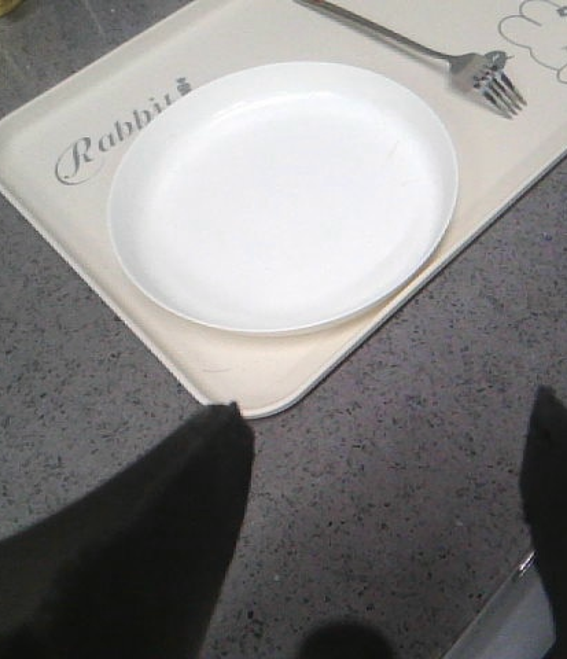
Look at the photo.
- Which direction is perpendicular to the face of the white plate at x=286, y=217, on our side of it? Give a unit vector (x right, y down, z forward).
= [-0.21, -0.48, -0.85]
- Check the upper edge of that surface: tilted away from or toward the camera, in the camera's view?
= away from the camera
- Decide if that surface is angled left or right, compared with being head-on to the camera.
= left
